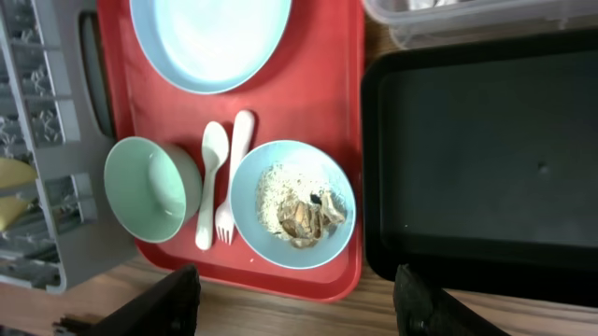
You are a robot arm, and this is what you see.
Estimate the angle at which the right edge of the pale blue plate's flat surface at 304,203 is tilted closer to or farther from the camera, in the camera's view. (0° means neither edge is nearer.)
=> 12° closer to the camera
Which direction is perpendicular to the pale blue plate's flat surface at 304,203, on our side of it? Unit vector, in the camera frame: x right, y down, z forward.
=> x=-0.23, y=0.03, z=-0.97
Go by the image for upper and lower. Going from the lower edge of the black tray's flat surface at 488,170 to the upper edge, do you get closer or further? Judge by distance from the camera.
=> closer
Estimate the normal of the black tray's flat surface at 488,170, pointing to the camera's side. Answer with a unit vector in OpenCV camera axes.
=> x=-0.35, y=0.21, z=-0.91
